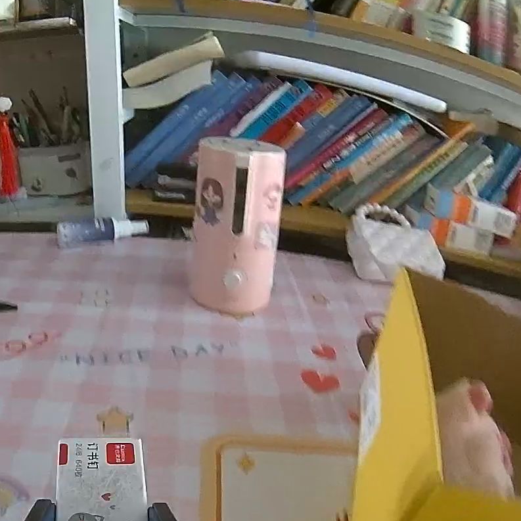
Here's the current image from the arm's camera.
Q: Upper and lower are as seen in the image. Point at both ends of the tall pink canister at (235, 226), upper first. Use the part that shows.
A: (242, 139) and (226, 314)
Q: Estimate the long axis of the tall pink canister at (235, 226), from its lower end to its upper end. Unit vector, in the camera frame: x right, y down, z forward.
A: (0.14, -0.92, -0.38)
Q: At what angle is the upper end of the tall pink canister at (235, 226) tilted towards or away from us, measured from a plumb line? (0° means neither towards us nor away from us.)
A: 0 deg
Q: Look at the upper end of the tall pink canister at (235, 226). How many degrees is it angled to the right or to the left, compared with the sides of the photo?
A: to the right by 5 deg
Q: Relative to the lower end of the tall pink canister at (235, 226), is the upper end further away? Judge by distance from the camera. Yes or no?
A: no
